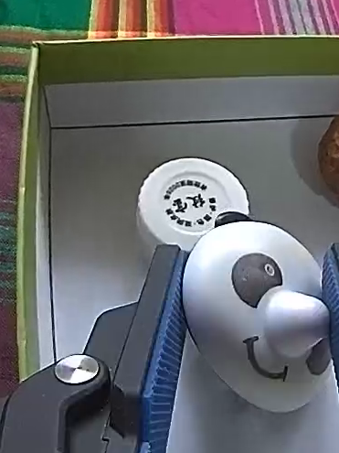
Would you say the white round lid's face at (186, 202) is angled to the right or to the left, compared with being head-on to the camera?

Right

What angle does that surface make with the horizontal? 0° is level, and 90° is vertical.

4°

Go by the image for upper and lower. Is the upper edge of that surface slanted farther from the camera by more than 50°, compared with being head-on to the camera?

No

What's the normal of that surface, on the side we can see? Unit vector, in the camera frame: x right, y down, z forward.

[0.10, -0.42, -0.90]

